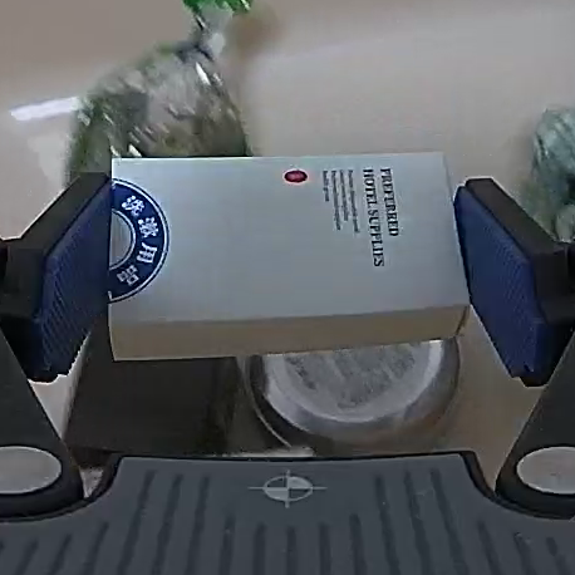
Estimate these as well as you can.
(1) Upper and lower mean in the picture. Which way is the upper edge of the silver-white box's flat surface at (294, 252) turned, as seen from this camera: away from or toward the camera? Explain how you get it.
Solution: Normal (right, down, forward): (0.02, -0.29, -0.96)
Result: away
